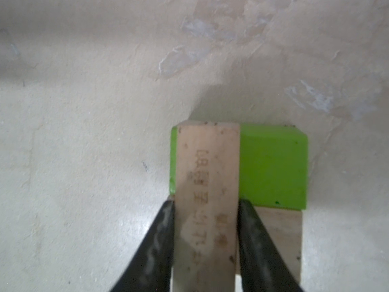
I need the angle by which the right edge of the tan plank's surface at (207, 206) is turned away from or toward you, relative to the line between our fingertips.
9 deg toward
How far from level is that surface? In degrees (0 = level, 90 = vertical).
2 deg
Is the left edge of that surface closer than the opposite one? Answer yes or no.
no
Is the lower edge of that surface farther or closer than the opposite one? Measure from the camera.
farther
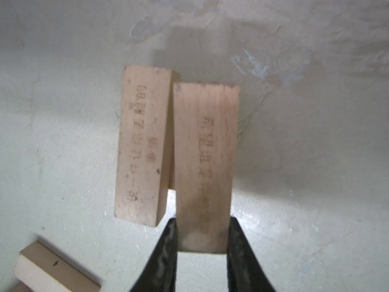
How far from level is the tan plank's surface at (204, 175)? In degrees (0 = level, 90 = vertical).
7 deg
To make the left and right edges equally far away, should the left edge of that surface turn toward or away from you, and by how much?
turn it 4 deg toward me
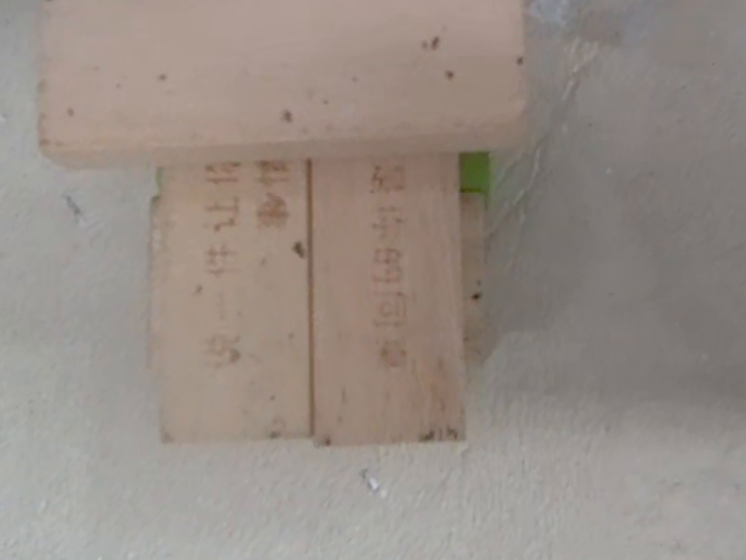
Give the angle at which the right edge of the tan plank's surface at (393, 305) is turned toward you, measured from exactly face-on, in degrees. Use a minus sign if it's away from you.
4
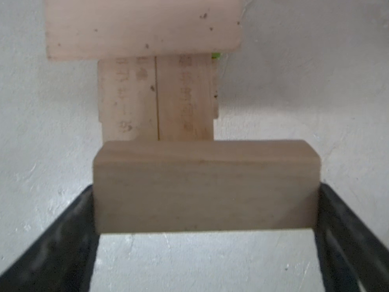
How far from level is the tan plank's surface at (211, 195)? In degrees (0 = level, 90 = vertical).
2 deg
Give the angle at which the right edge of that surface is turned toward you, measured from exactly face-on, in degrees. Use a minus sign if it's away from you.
-3
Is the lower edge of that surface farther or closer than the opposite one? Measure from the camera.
farther
